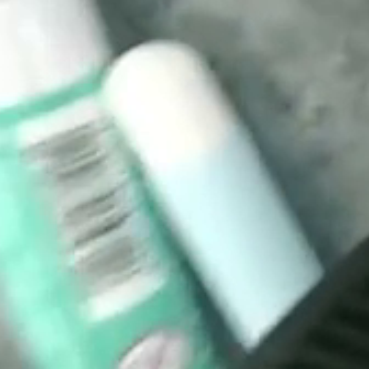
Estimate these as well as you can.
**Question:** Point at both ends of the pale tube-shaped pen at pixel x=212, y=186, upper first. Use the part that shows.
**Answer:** x=134, y=48 and x=290, y=322

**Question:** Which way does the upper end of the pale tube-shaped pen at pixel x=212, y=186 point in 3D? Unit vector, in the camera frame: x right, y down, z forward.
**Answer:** (-0.46, -0.83, -0.32)

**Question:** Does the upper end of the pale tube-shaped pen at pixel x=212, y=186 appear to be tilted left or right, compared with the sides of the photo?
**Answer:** Left.

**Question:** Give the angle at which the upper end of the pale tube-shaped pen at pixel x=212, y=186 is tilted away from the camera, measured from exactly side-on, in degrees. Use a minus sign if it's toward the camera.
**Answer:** -20

